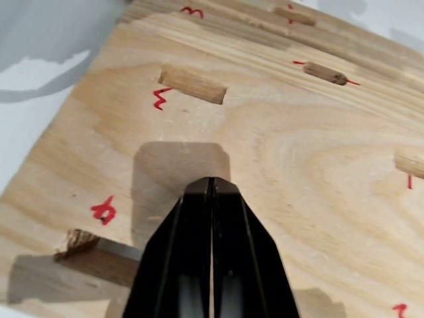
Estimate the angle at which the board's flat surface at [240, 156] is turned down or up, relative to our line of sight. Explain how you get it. Normal (right, down, forward): x=0.12, y=-0.37, z=-0.92
Result: 23° up
